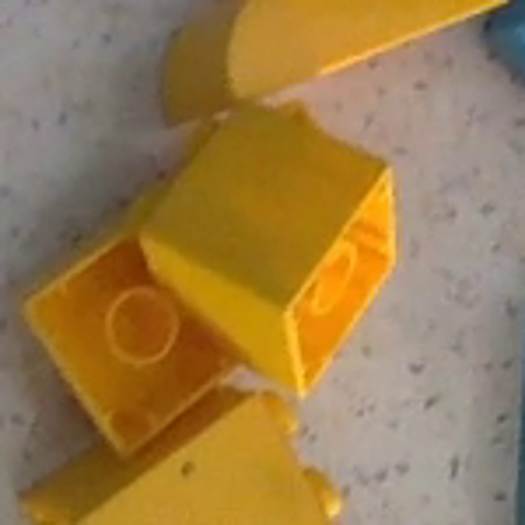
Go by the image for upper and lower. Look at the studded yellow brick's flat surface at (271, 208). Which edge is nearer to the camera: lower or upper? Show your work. Normal (right, down, forward): x=-0.12, y=-0.48, z=-0.87
Result: lower
